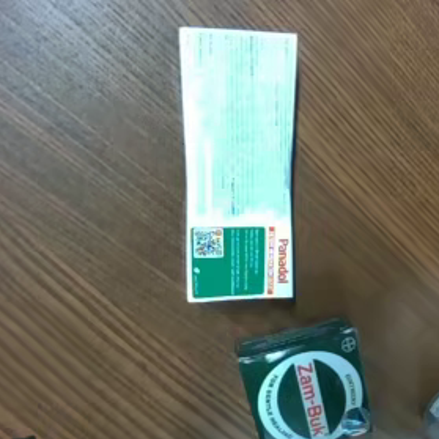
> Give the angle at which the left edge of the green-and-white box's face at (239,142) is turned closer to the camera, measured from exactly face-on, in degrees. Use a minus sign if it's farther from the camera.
7
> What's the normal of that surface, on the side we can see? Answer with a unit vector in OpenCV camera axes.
x=0.08, y=0.10, z=-0.99
